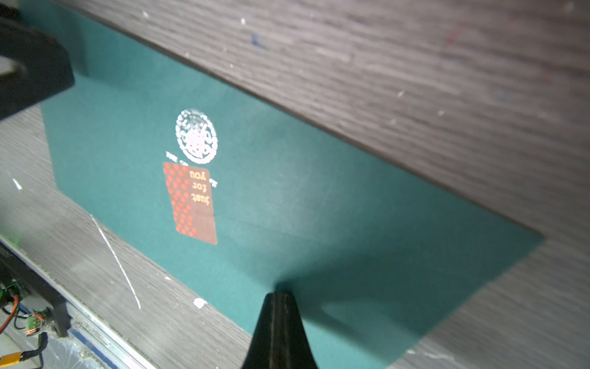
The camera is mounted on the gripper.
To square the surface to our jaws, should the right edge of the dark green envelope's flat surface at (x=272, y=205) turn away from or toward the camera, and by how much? turn it 20 deg away from the camera
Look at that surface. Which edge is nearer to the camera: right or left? right
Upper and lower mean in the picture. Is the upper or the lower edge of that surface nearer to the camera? upper
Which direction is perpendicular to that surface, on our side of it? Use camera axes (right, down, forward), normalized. [-0.32, 0.35, -0.88]
